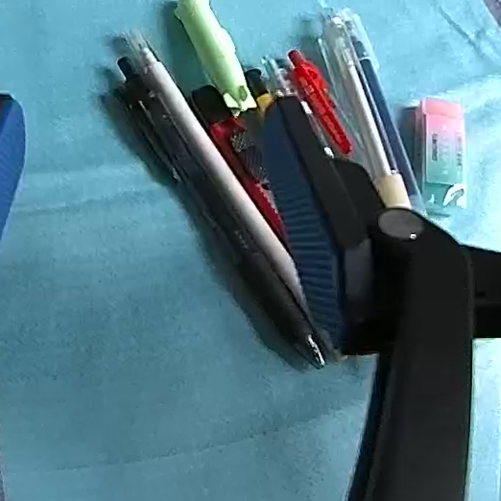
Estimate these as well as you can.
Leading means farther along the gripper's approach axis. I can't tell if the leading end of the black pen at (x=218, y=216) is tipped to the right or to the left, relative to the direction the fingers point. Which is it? left
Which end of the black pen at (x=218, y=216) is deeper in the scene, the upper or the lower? upper
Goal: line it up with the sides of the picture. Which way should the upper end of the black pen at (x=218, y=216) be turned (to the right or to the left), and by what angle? turn it 35 degrees right
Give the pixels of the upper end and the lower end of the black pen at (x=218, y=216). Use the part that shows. (x=114, y=62) and (x=325, y=364)
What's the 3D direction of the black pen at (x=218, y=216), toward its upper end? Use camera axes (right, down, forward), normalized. (-0.56, -0.82, 0.13)
